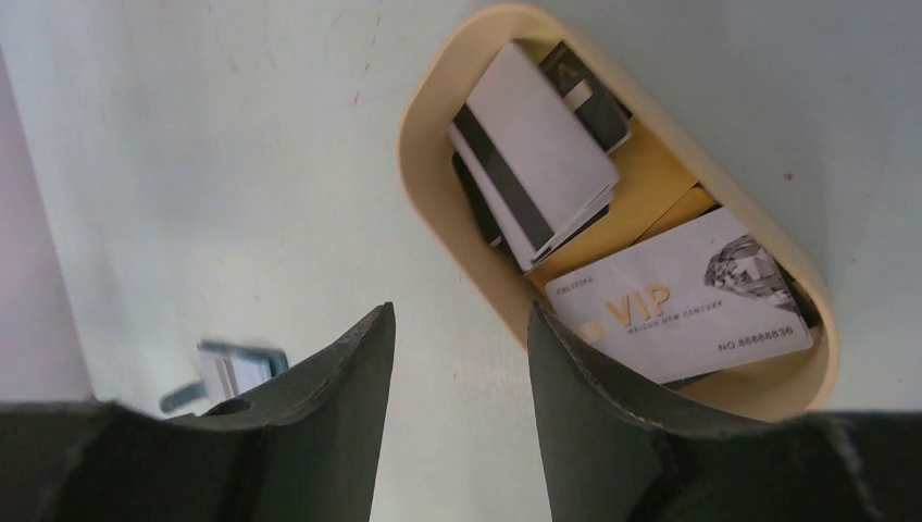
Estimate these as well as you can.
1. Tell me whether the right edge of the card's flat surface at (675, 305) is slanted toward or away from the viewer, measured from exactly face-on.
toward the viewer
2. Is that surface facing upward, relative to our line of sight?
no
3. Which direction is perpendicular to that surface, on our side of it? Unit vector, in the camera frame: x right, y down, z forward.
x=-0.58, y=0.25, z=-0.78
